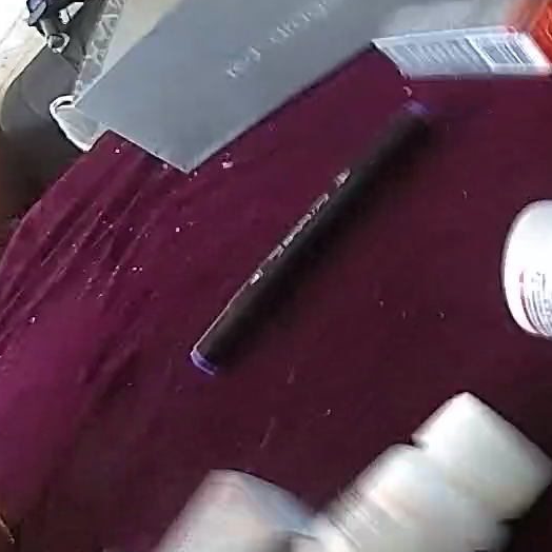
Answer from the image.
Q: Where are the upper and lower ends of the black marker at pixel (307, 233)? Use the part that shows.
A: (424, 107) and (193, 363)
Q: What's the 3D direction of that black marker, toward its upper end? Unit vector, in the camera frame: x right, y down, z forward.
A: [0.66, -0.75, -0.11]
